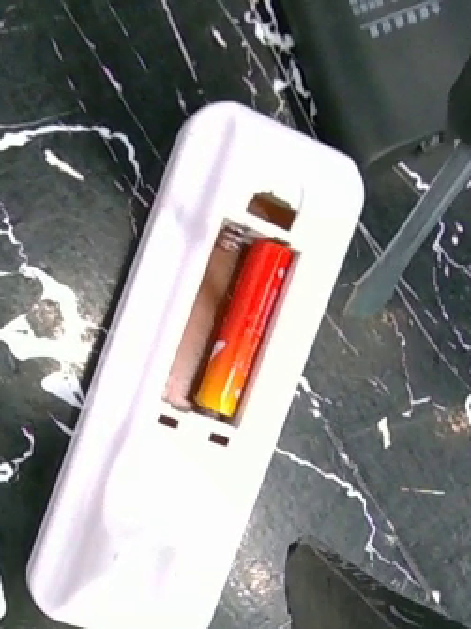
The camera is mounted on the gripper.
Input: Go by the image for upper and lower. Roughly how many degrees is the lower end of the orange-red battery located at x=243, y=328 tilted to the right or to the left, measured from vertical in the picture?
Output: 20° to the left
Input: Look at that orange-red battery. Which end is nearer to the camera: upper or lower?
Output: the lower end
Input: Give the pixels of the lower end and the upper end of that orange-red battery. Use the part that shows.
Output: x=212, y=412 and x=274, y=241
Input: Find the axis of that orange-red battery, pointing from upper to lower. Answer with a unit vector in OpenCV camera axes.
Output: x=-0.33, y=0.93, z=-0.16
